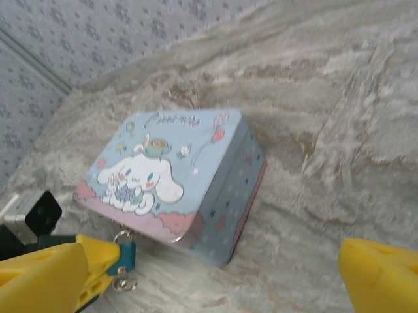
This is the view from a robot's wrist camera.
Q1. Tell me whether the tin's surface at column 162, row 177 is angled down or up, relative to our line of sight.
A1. Up.

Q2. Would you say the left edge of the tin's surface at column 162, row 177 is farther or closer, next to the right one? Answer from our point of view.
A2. Farther.

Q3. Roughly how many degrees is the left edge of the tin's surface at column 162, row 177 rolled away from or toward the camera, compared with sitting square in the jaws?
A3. Away from the camera by 28 degrees.

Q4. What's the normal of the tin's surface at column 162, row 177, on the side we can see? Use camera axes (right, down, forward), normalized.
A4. (-0.48, -0.55, -0.68)

